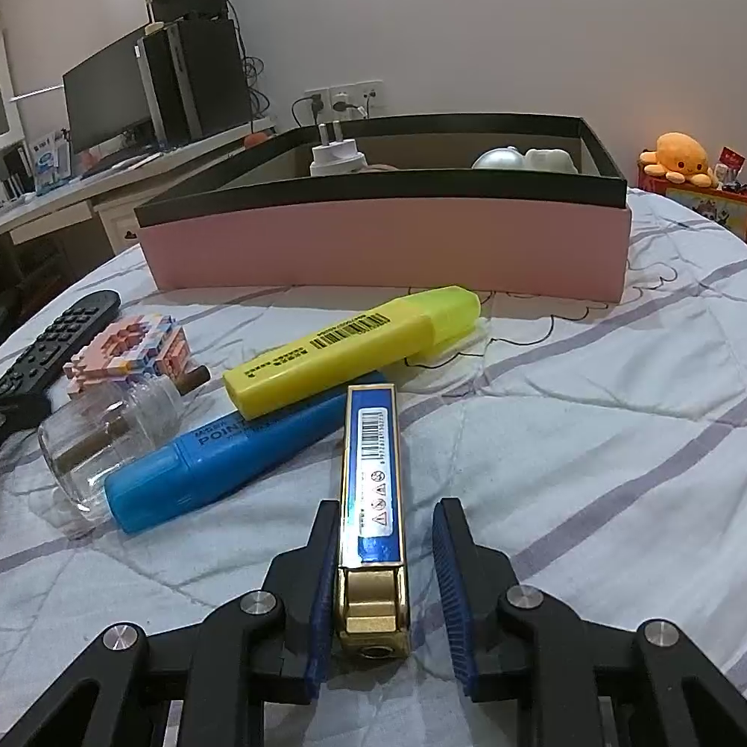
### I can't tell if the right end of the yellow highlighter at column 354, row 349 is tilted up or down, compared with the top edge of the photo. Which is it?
up

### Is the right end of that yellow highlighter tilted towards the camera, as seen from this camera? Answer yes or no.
no

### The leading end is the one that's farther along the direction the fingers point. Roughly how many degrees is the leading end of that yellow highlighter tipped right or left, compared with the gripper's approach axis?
right by 60 degrees

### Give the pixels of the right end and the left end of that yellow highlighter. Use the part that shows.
column 478, row 300 and column 231, row 401

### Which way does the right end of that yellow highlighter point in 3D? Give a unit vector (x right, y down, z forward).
(0.84, -0.37, 0.40)

